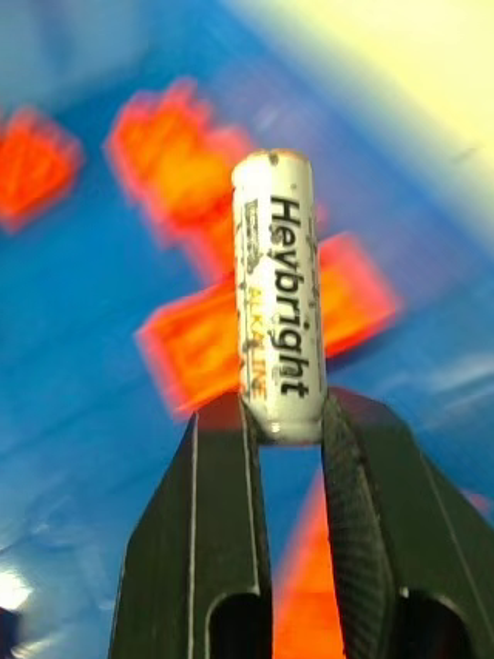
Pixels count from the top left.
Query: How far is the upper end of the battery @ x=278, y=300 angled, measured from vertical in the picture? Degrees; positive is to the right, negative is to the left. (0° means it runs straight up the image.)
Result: -2
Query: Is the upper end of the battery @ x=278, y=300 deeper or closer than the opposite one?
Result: deeper
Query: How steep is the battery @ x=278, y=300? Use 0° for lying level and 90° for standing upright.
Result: 16°
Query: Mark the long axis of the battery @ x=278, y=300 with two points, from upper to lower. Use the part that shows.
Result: x=271, y=150 and x=284, y=444
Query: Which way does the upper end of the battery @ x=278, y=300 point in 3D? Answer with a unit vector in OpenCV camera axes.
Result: (-0.03, -0.96, 0.28)
